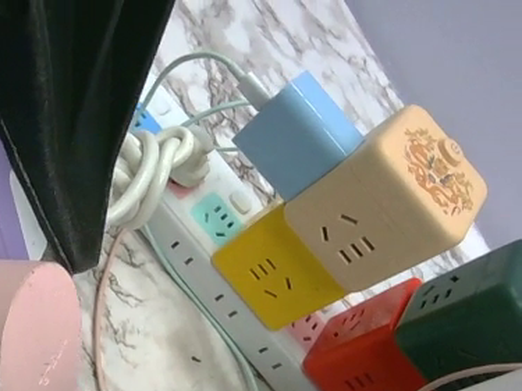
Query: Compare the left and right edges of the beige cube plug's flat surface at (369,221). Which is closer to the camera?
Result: the right edge
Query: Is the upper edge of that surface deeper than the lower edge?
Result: no
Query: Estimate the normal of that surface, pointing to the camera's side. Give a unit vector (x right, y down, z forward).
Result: [-0.44, 0.39, -0.81]
